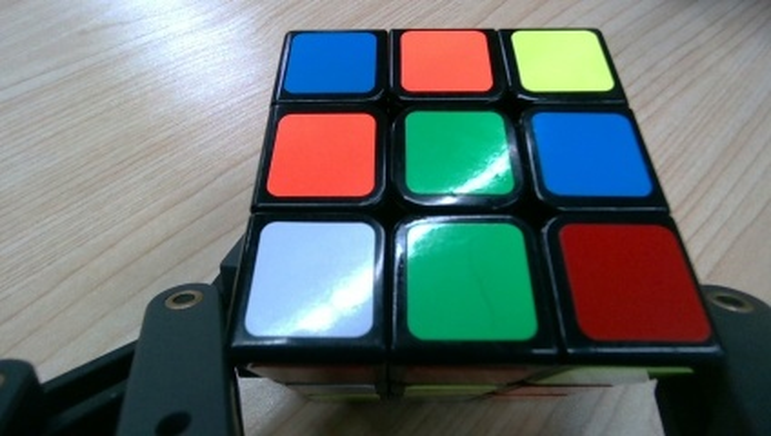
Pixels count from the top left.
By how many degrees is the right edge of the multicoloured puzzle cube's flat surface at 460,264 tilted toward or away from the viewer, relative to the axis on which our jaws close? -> 2 degrees toward
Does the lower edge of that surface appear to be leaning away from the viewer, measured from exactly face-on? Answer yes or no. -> no
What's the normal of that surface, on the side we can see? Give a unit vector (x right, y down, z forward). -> [-0.03, -0.43, -0.90]
